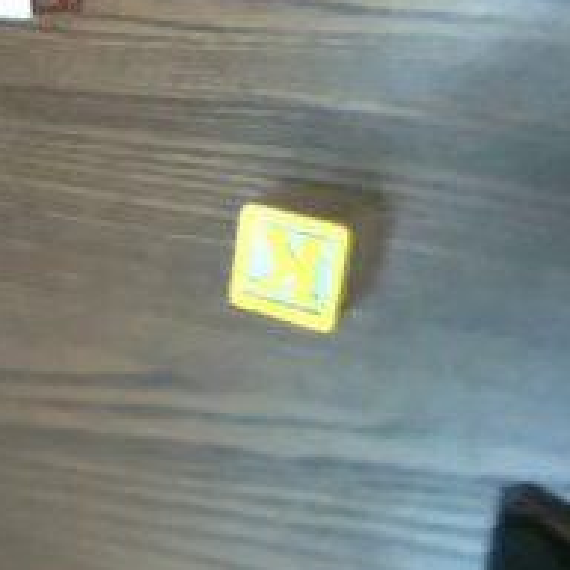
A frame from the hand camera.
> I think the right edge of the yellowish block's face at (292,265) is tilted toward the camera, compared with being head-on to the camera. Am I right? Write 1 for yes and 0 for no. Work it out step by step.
Normal (right, down, forward): x=-0.37, y=0.30, z=-0.88
Result: 1
